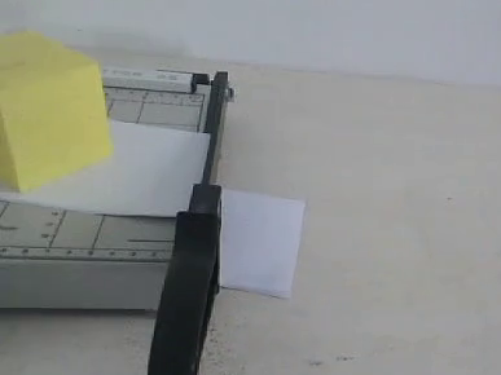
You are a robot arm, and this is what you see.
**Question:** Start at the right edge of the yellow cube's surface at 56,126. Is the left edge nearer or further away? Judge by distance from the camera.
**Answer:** nearer

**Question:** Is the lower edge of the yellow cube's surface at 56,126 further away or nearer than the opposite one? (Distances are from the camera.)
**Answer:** further away

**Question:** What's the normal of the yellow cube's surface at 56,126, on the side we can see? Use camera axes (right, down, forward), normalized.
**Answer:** (0.73, 0.38, -0.57)

